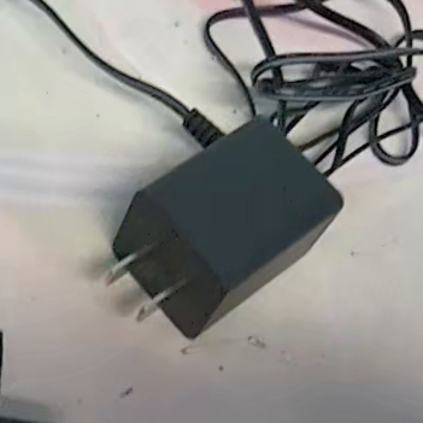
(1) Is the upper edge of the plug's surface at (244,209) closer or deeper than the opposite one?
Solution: Deeper
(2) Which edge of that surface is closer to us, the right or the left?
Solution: Left
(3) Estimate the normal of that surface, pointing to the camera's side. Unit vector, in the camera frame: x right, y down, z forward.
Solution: (0.36, -0.59, -0.72)
